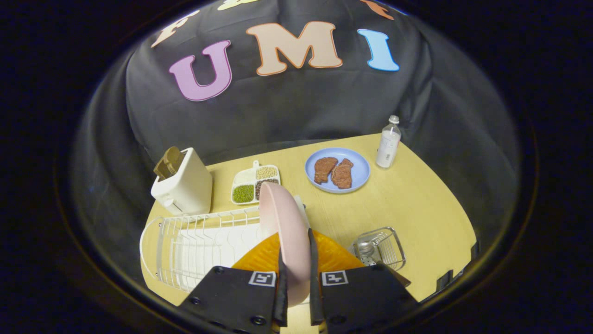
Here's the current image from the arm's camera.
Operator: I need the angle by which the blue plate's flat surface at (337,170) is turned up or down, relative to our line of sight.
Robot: up by 47 degrees
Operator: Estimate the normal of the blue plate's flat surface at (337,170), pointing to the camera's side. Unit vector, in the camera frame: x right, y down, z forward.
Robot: x=-0.14, y=-0.75, z=-0.65
